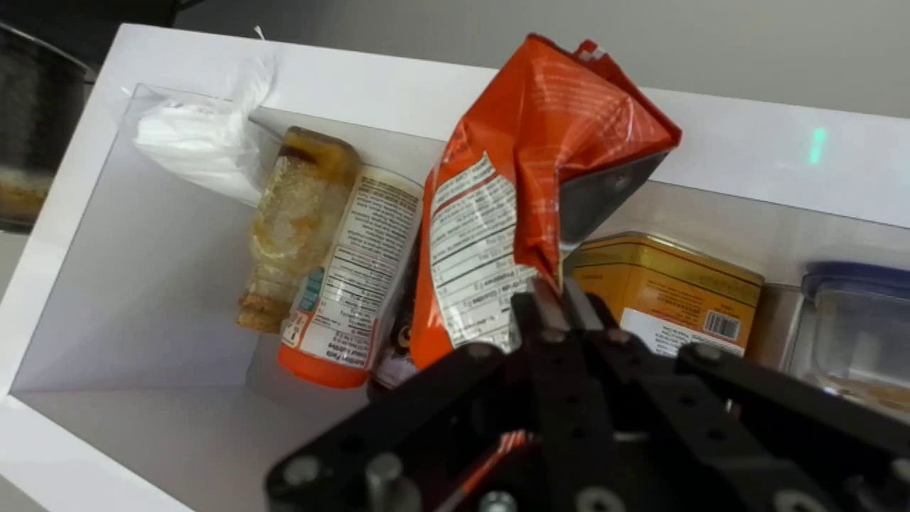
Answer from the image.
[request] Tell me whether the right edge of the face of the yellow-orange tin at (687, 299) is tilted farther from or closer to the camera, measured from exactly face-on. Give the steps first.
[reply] Normal (right, down, forward): x=0.11, y=-0.08, z=-0.99
Result: farther
